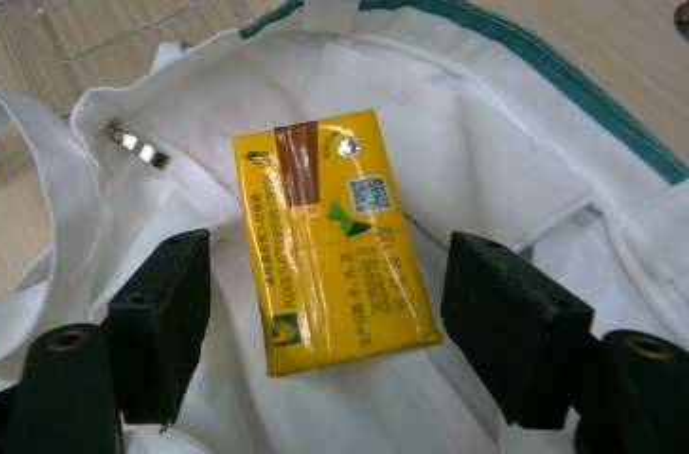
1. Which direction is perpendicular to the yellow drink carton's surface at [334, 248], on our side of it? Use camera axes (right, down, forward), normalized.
x=0.01, y=-0.34, z=-0.94
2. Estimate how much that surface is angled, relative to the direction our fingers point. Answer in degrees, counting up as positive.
37
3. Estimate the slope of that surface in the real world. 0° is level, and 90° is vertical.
4°
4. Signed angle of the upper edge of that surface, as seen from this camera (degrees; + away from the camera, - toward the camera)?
17
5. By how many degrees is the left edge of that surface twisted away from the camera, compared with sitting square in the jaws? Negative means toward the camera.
7
